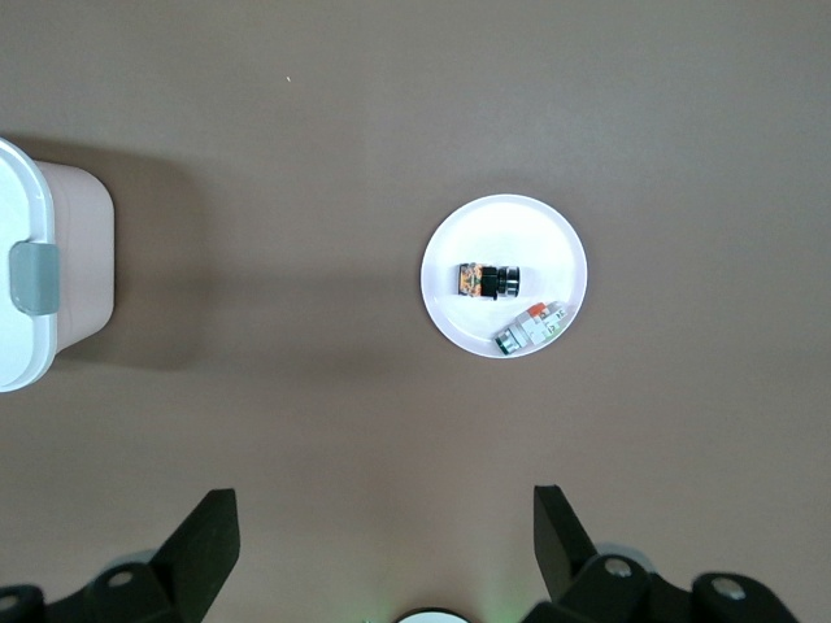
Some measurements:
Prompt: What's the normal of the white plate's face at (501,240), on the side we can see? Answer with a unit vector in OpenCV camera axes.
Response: [-0.06, 0.22, -0.97]

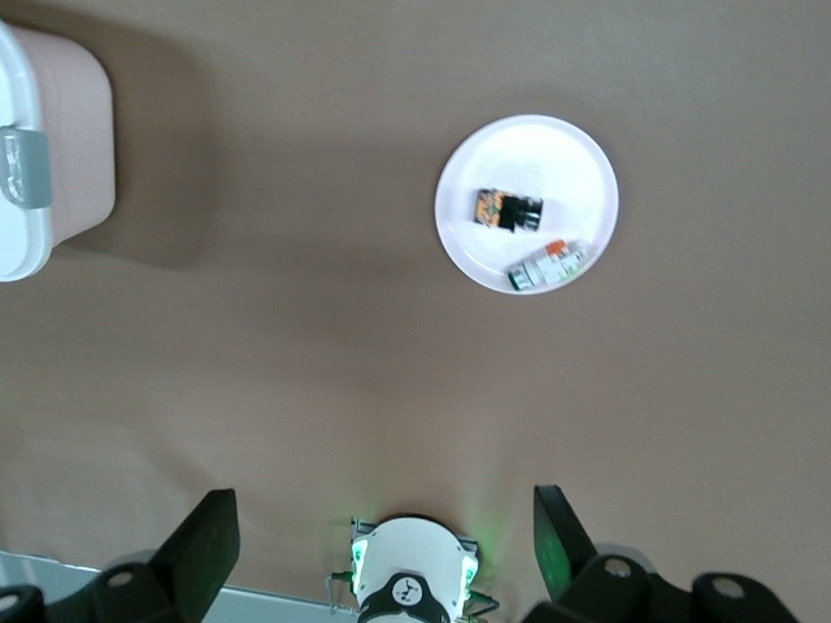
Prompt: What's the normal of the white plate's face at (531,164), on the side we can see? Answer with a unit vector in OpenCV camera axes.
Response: [-0.13, 0.40, -0.91]

